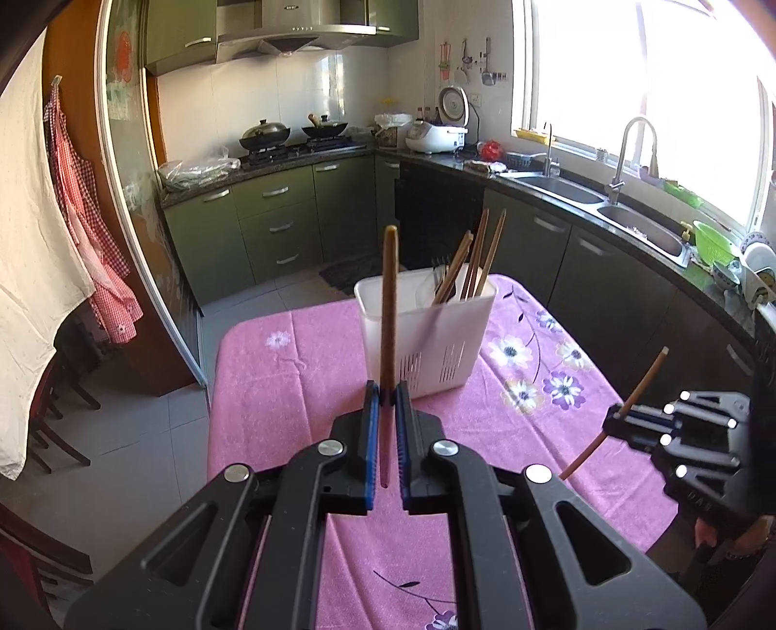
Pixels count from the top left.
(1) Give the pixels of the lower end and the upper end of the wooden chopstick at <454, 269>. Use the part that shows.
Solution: <437, 307> and <471, 231>
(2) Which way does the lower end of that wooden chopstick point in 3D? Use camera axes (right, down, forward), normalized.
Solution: (-0.27, 0.75, 0.60)
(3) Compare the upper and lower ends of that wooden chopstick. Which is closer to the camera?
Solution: the upper end
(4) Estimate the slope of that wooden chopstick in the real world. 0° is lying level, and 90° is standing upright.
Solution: 74 degrees
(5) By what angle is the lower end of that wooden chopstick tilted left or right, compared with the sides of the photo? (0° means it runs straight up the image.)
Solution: 24 degrees left
